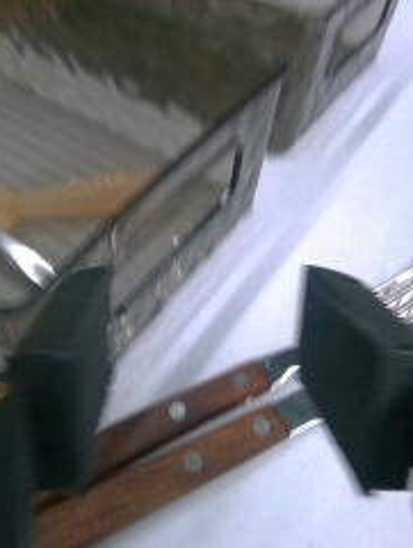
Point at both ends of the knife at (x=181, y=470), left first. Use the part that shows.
(x=38, y=539) and (x=313, y=404)
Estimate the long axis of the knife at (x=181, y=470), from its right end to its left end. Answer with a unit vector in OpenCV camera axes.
x=-0.87, y=0.32, z=-0.39
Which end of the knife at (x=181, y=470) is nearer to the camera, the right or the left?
left
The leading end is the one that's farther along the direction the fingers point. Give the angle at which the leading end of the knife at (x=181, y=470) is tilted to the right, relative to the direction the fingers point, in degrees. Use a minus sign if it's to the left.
67
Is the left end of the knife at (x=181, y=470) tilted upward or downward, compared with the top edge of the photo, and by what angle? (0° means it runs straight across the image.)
26° down
